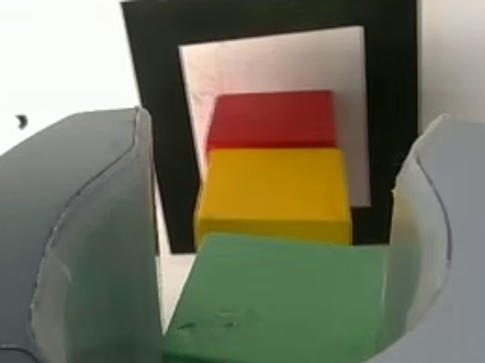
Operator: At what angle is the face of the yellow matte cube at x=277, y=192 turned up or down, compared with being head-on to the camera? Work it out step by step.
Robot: Normal (right, down, forward): (-0.06, -0.83, -0.55)
Result: Up by 55°
